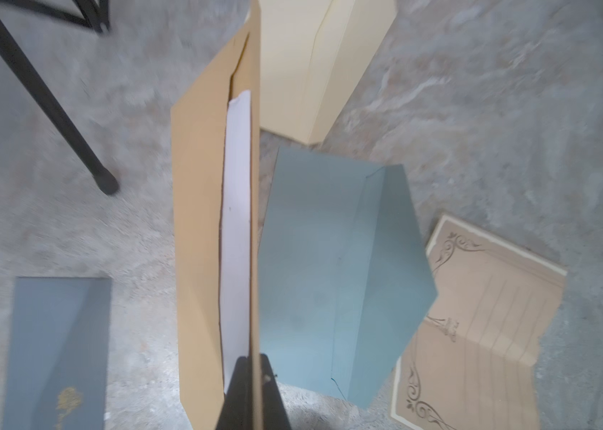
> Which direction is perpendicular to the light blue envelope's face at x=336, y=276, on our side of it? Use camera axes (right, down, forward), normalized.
[0.14, -0.16, -0.98]
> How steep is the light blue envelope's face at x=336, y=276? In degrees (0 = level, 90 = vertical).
0 degrees
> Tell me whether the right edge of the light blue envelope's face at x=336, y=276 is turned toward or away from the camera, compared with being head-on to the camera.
away
